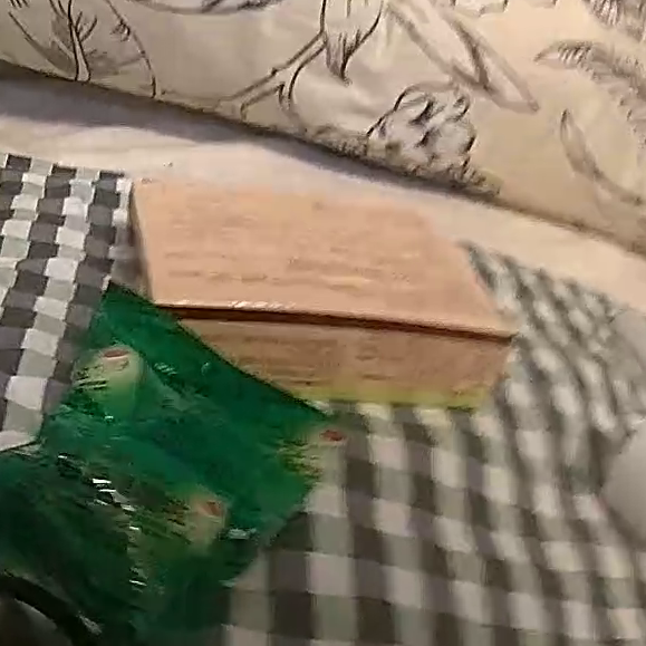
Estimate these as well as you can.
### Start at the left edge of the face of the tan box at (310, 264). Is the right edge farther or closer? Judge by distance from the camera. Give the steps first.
Normal (right, down, forward): [0.26, -0.78, -0.57]
Result: farther

